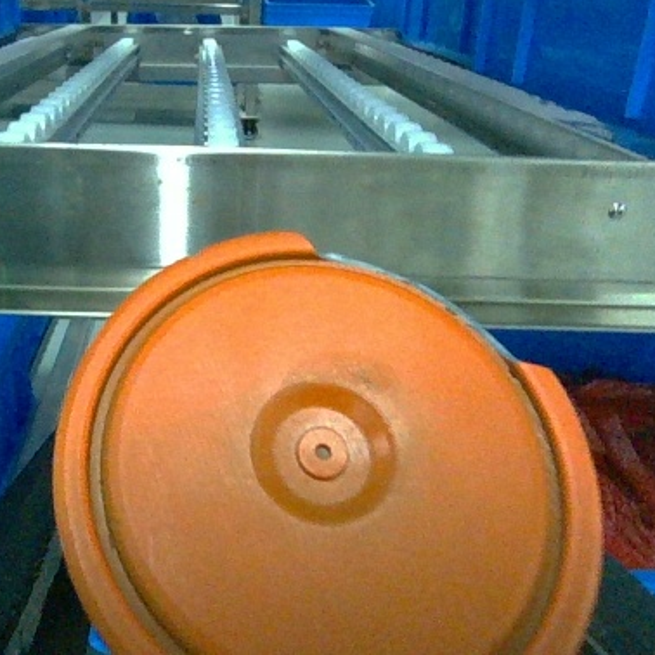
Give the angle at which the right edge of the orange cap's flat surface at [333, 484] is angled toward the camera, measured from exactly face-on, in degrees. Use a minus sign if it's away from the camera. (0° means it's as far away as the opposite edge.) -13
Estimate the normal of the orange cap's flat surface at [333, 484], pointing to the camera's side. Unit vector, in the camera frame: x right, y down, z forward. (0.21, -0.09, -0.97)
